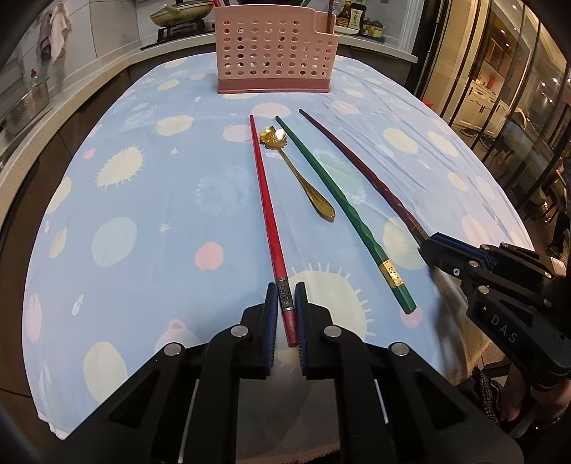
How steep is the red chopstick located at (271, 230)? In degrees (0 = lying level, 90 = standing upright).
1 deg

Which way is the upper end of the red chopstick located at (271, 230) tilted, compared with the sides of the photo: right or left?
left

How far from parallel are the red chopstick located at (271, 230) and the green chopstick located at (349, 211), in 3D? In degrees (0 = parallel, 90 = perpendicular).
12 deg

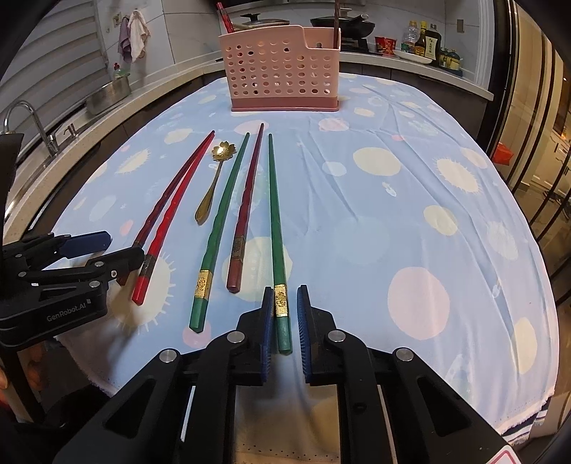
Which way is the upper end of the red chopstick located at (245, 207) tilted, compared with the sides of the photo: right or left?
right

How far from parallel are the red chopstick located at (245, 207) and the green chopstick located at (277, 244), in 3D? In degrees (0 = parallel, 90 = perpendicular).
4 deg

